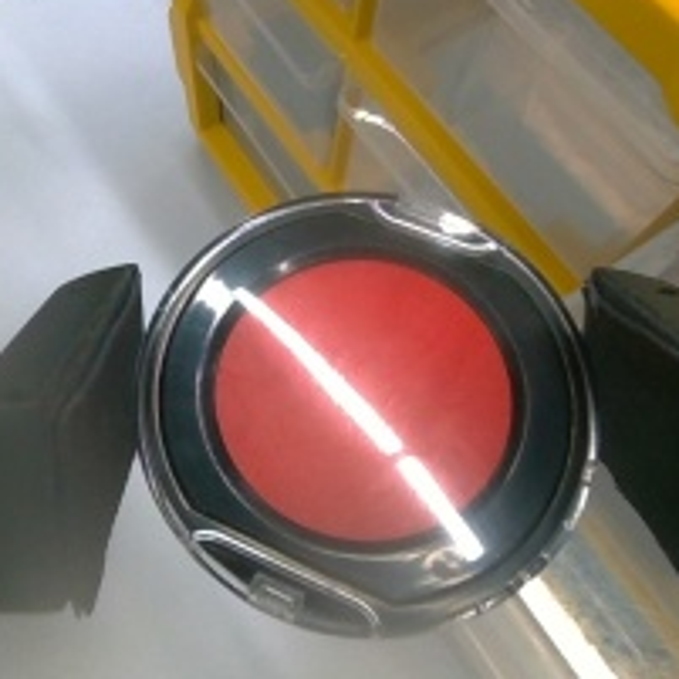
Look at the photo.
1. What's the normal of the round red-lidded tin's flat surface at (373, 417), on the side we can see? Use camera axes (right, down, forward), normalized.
(0.04, -0.14, -0.99)
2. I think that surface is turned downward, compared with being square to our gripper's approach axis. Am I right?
Nope
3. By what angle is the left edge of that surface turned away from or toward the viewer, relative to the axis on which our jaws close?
Away by 1°
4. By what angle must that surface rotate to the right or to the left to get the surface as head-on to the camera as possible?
Turn it left by 5°
